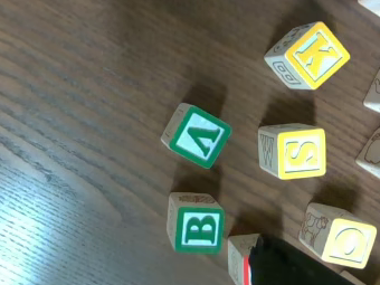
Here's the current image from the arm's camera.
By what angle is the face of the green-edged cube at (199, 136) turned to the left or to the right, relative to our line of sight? 14° right
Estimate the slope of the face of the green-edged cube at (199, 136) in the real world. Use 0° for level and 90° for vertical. 1°
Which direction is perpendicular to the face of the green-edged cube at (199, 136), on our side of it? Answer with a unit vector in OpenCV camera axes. x=0.22, y=0.16, z=-0.96
